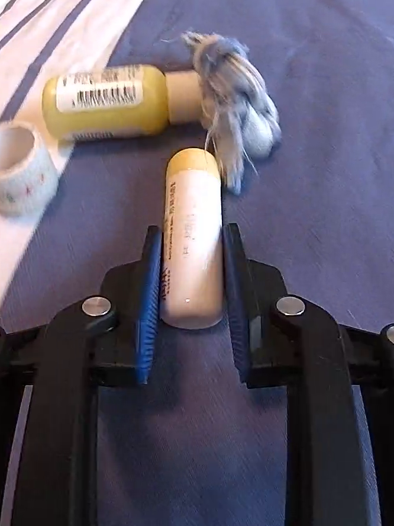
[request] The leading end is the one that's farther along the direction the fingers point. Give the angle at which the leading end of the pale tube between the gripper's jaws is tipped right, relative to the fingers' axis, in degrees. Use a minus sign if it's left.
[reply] 0
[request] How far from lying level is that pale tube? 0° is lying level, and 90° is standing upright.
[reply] 0°.
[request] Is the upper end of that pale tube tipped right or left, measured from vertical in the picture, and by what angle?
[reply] 0°.
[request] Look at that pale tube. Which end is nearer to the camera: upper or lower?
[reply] Lower.
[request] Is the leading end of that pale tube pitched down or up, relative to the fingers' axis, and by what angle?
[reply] Up by 34°.
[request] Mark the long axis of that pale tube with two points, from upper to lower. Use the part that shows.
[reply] x=192, y=148 and x=192, y=329
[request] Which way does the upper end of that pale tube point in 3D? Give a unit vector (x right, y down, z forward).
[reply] x=-0.01, y=-0.92, z=0.39
